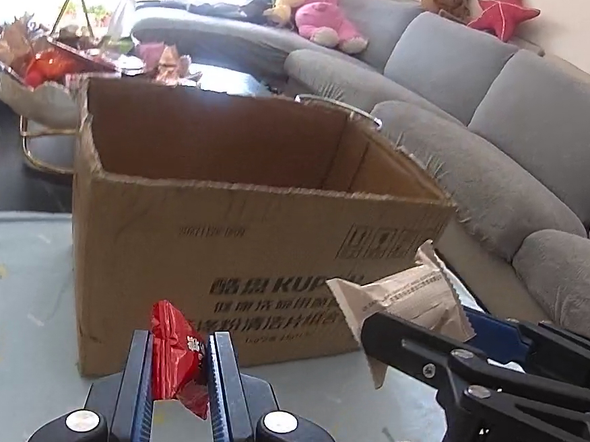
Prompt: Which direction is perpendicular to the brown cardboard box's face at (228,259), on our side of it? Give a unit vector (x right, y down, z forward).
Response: (0.40, 0.60, -0.69)

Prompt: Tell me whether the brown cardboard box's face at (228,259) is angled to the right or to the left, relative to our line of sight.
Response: right

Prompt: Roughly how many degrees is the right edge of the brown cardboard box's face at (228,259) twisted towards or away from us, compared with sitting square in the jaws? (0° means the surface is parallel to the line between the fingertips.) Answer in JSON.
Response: {"direction": "away", "degrees": 11}

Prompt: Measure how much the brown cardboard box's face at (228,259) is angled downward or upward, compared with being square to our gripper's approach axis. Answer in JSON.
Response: {"direction": "down", "degrees": 25}

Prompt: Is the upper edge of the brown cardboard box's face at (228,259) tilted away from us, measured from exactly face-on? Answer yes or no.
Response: no

